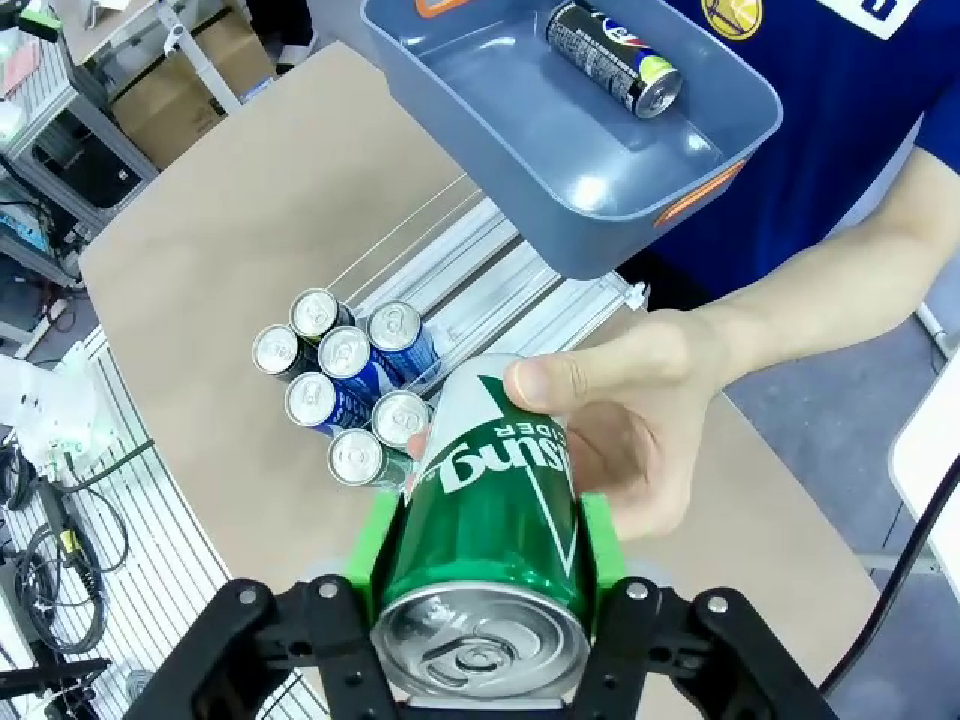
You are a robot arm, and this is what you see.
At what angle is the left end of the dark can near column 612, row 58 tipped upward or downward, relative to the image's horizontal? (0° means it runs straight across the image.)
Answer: 37° up
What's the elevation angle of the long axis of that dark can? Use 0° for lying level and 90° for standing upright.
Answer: 1°
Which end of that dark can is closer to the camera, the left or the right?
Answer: right
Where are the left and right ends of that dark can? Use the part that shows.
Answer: column 552, row 15 and column 670, row 104
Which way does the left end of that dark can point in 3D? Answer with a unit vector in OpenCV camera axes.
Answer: x=-0.59, y=-0.76, z=0.27
